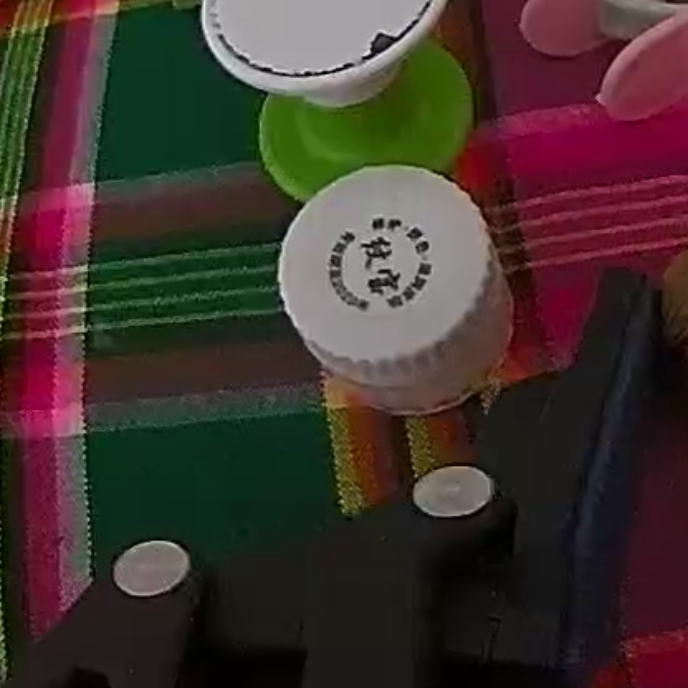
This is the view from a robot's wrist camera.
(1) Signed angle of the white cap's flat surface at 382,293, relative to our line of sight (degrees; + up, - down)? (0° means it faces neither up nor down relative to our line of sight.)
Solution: 26
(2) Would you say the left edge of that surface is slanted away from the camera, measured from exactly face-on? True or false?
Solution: true
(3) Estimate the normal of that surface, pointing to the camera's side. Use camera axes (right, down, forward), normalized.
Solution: (-0.28, -0.38, -0.88)
